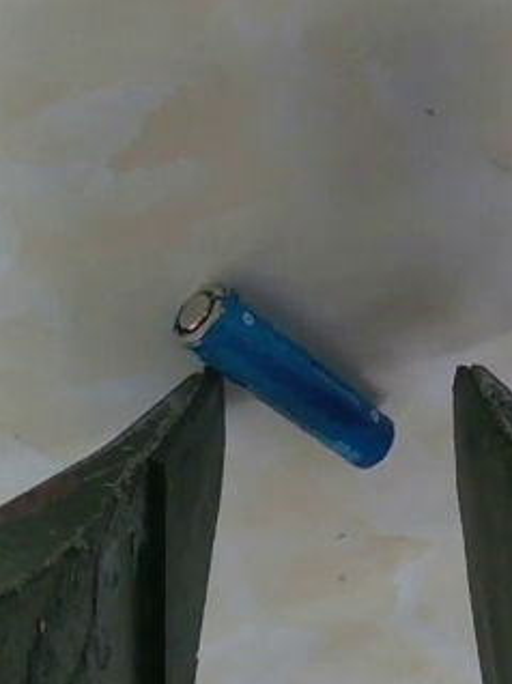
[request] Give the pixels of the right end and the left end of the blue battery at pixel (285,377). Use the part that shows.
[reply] (387,453) and (185,301)
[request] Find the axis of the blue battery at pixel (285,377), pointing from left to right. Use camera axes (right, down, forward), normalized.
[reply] [0.70, 0.53, 0.48]
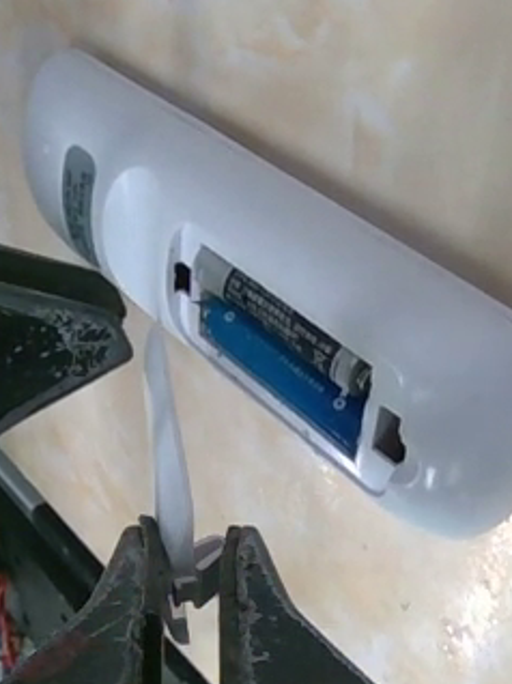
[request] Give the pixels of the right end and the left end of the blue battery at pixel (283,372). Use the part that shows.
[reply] (366,439) and (199,306)
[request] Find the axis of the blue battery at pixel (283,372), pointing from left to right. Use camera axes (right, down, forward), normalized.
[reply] [0.63, 0.49, -0.60]
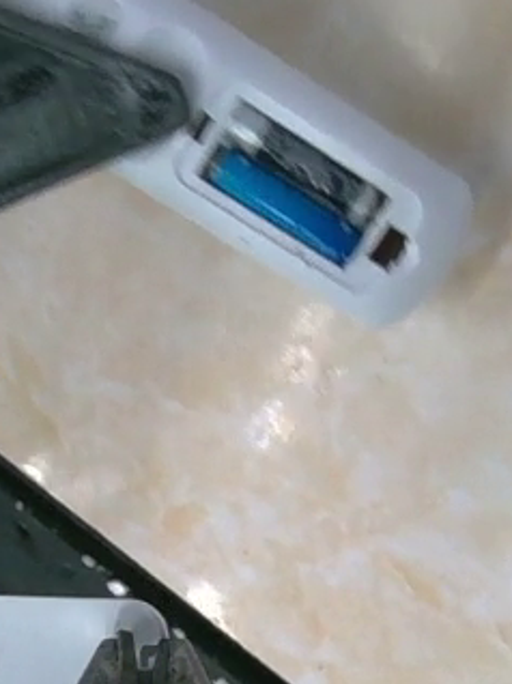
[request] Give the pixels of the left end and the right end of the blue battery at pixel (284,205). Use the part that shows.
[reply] (213,159) and (355,251)
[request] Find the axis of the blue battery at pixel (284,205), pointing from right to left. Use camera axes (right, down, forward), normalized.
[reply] [-0.84, -0.53, -0.08]
